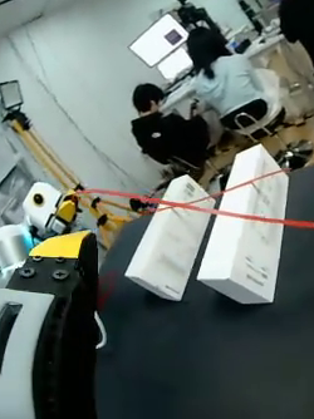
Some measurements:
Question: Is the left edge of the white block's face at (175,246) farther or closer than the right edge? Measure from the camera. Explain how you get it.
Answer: Normal (right, down, forward): (0.57, -0.16, -0.81)
Result: closer

